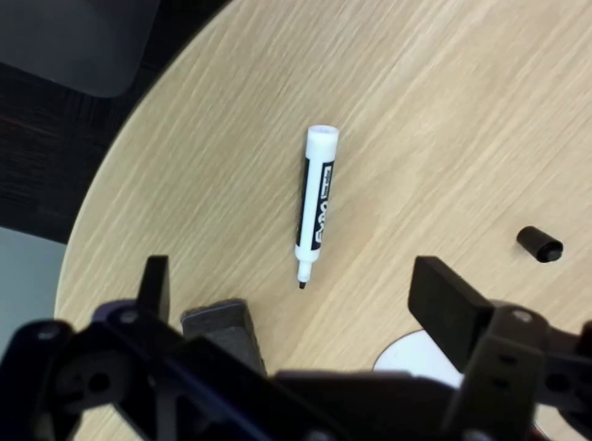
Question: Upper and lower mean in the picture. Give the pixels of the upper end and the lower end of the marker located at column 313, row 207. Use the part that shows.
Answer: column 325, row 125 and column 302, row 288

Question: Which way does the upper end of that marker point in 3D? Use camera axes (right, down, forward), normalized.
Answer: [0.10, -0.87, -0.48]

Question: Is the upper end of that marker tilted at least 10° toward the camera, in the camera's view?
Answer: Yep

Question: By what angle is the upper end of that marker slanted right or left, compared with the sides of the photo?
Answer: 8° right

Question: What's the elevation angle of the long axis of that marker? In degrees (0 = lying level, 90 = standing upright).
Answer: 2°

